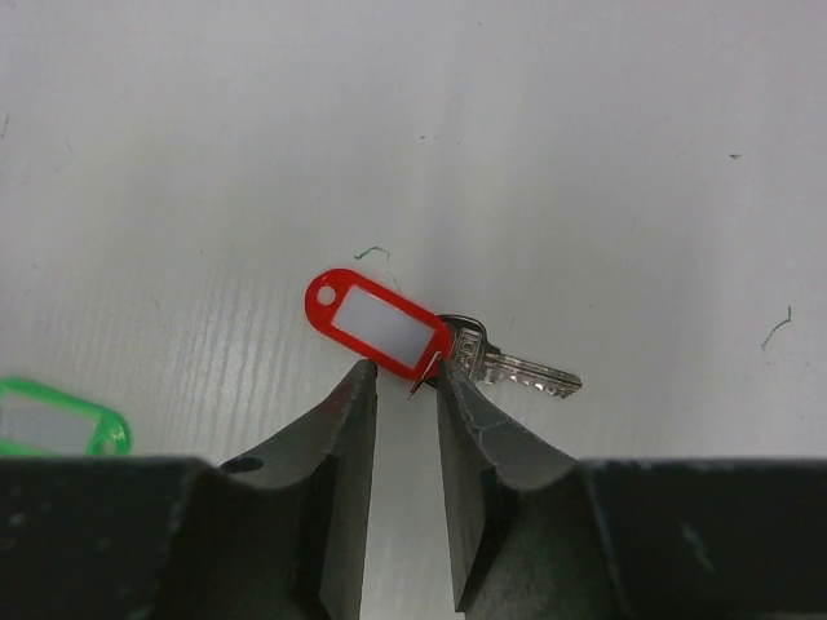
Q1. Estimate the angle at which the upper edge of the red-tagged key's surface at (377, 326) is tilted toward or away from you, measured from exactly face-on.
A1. Away by 1 degree.

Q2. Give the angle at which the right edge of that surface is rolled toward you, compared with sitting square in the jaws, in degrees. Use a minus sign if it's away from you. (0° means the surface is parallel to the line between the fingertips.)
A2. 0

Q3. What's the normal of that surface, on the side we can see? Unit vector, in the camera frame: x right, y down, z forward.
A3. x=0.01, y=-0.05, z=-1.00

